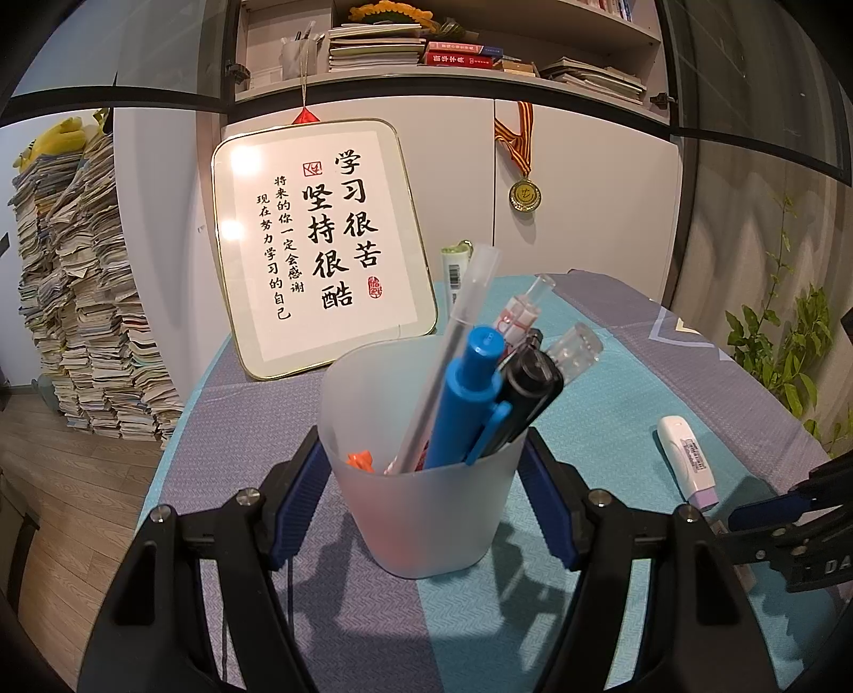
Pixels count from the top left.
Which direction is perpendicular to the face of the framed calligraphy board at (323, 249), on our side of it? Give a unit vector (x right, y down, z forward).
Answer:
x=0.39, y=0.05, z=-0.92
